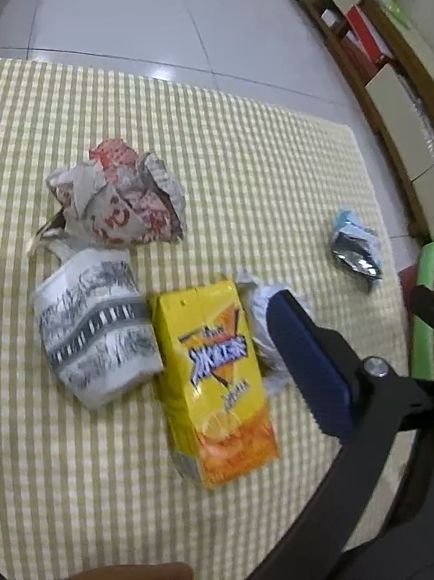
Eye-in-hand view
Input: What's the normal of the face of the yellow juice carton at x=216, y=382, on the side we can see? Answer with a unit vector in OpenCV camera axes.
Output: (0.47, -0.22, -0.86)
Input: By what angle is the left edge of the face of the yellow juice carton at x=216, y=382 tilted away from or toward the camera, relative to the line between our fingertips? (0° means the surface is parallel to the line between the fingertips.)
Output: Toward by 13°.
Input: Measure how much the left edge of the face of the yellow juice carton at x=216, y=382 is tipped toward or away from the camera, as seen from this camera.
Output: Toward by 28°.
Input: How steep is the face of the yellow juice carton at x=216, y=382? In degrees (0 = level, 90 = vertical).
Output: 1°.
